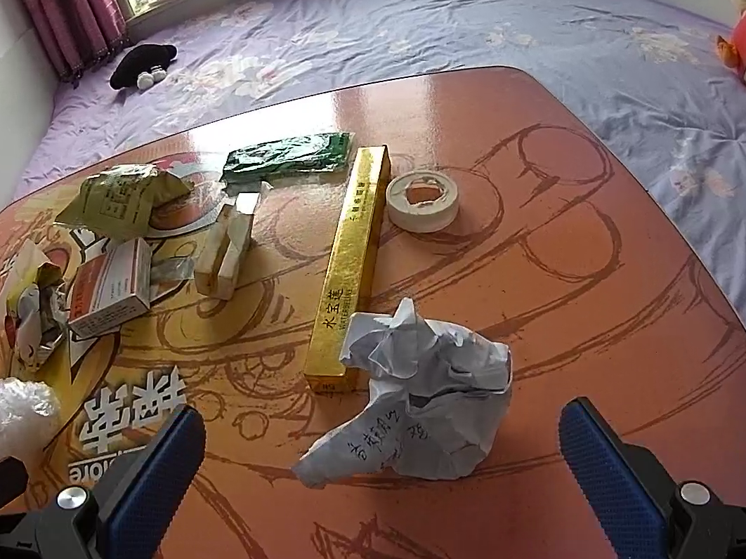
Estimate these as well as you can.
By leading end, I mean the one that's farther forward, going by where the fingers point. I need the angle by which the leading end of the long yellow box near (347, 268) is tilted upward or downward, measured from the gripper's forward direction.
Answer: 37° upward
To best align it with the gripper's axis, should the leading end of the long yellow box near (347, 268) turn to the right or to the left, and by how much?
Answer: turn it 9° to the left
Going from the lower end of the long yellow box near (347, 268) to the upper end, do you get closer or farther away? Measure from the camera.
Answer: farther away
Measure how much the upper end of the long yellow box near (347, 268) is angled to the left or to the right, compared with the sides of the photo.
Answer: 13° to the right
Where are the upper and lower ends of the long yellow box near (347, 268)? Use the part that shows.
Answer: (378, 145) and (319, 392)
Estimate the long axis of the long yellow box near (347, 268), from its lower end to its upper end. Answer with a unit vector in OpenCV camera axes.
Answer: x=0.14, y=-0.77, z=0.62
